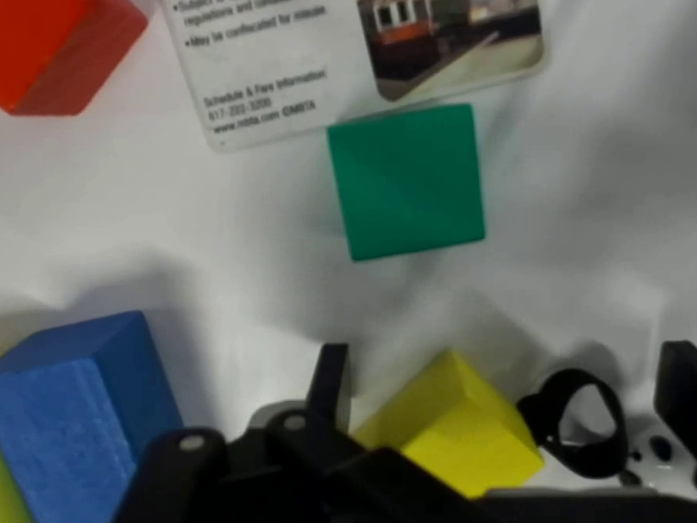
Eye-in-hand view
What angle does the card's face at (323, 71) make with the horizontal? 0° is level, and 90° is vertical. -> 0°
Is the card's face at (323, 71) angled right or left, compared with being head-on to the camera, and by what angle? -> 4° left
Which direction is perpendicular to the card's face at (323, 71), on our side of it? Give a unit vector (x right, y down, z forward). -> x=-0.03, y=0.27, z=-0.96
